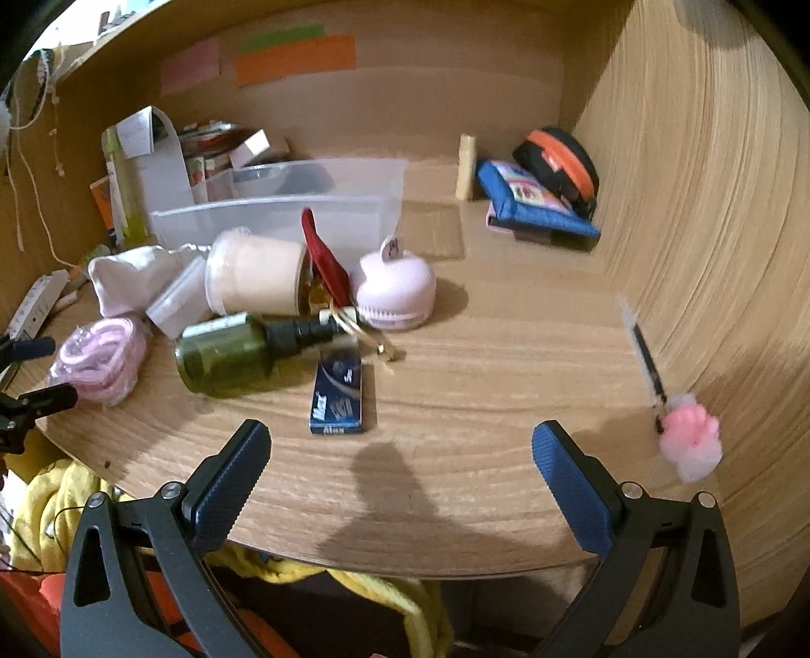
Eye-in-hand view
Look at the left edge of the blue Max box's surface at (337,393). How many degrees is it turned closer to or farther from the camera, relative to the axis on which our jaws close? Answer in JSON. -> {"direction": "none", "degrees": 0}
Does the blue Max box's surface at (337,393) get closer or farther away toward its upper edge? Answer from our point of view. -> Farther away.
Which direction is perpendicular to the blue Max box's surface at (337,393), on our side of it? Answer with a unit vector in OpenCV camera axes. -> x=0.02, y=-0.76, z=-0.65
